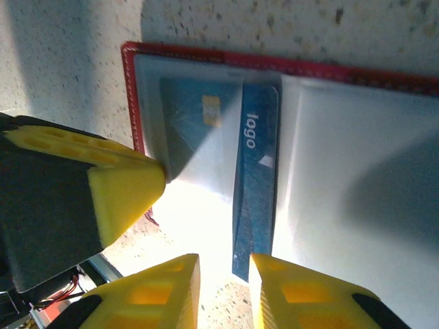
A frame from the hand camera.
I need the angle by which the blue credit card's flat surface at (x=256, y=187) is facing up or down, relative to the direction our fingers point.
0 deg
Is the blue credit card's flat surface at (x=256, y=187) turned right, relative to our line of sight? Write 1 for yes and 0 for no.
0
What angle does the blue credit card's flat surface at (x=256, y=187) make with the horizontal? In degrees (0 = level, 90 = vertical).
2 deg
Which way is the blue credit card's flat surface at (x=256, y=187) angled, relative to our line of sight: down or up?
down
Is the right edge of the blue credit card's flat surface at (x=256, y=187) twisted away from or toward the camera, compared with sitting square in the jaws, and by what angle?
38 deg toward
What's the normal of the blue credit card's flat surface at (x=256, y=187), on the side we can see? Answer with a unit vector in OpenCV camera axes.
x=-0.63, y=0.35, z=-0.70
